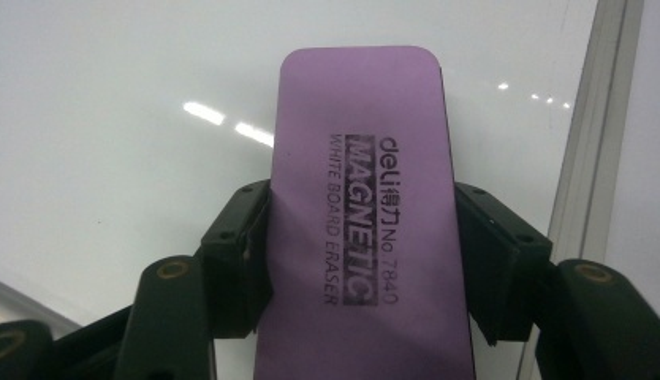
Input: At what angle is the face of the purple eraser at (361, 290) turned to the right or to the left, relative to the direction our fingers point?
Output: To the left by 5°.
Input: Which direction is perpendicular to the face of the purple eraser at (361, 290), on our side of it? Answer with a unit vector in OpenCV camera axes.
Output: [-0.05, -0.28, -0.96]
